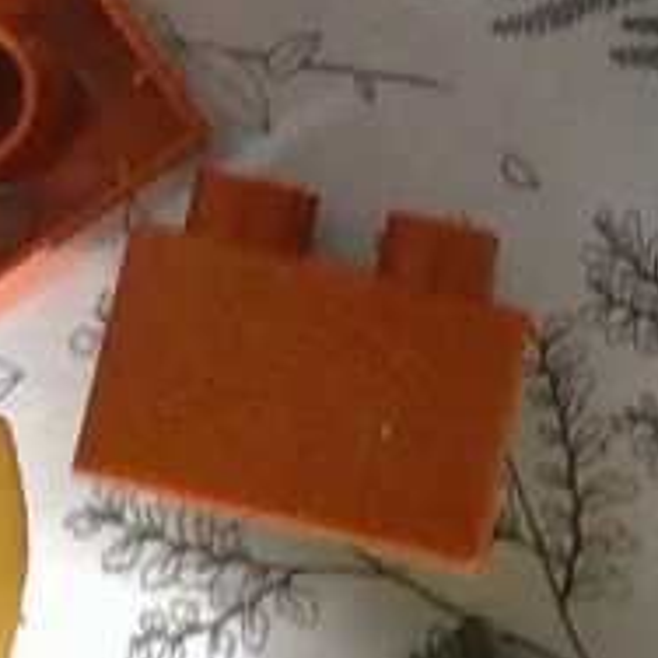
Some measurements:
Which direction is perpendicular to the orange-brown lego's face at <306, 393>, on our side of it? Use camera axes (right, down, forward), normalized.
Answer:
x=-0.05, y=0.10, z=-0.99
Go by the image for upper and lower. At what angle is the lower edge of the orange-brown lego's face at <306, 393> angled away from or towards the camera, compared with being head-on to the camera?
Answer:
8 degrees away.
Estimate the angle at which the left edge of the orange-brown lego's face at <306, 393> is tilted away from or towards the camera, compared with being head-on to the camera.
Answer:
4 degrees away.
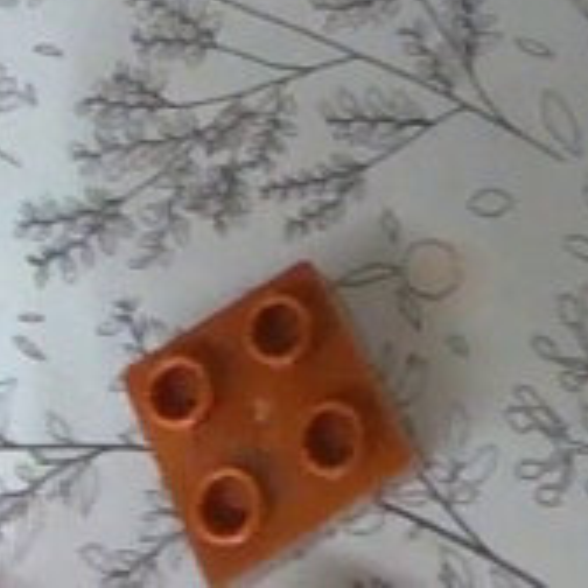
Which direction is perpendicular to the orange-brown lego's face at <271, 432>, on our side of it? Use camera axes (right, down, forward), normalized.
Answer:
x=-0.23, y=-0.13, z=-0.97
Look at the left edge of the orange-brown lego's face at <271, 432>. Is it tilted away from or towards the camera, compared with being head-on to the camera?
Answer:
Away.
